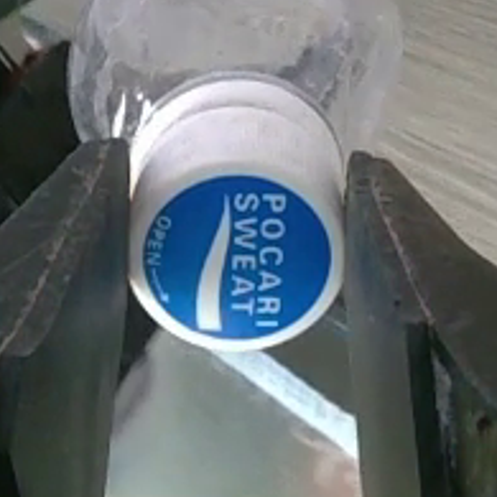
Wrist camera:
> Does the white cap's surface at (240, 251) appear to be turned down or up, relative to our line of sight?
down
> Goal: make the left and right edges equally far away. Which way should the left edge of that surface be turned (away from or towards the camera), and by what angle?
turn it towards the camera by 1°
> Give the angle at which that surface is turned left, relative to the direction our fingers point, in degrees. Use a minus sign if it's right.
0
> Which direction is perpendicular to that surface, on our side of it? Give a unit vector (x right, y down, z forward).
x=-0.01, y=0.40, z=-0.92
